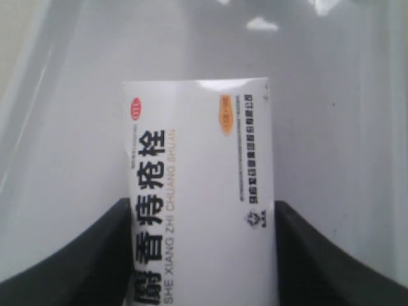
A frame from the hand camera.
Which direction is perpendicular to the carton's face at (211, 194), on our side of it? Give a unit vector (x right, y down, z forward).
x=-0.01, y=-0.13, z=-0.99

